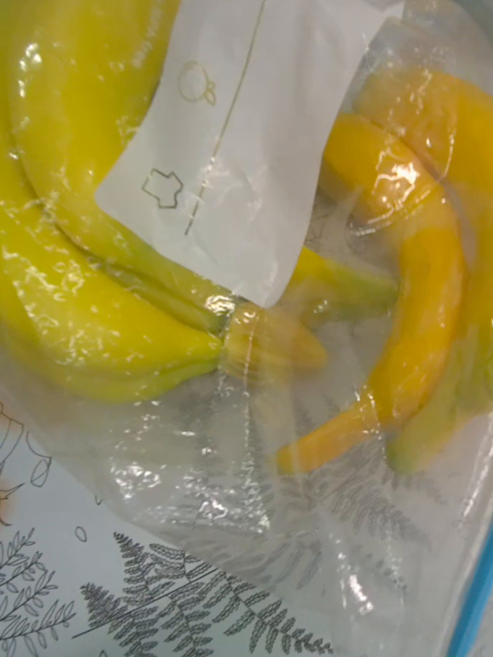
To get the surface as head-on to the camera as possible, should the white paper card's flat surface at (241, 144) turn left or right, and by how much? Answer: turn it right by 2 degrees
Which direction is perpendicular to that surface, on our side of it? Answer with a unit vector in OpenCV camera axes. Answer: (-0.05, 0.03, -1.00)
